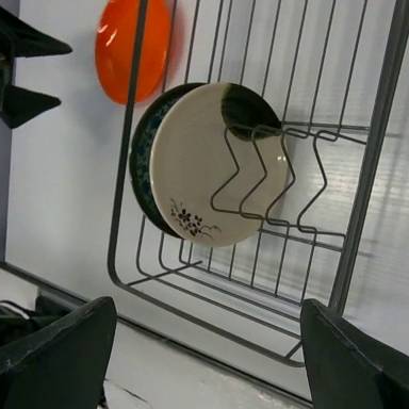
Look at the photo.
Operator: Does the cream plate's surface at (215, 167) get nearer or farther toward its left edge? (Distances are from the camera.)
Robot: nearer
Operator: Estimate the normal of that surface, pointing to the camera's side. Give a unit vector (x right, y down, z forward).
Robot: x=0.47, y=0.16, z=-0.87
